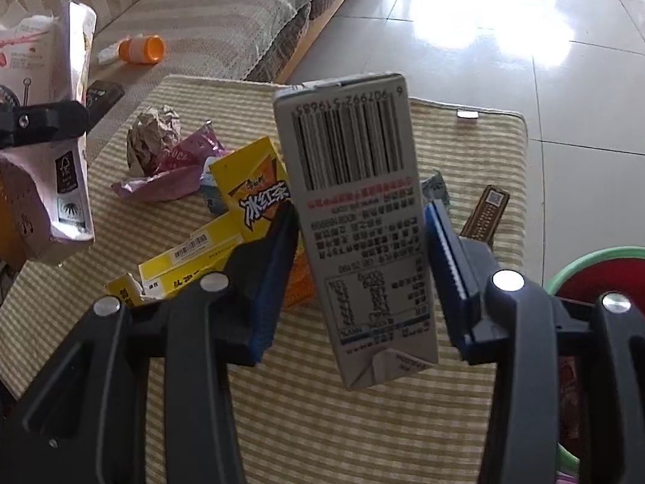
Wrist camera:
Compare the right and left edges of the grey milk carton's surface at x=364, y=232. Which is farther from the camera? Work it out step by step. Normal (right, down, forward): (0.16, 0.39, -0.91)
Result: The right edge.
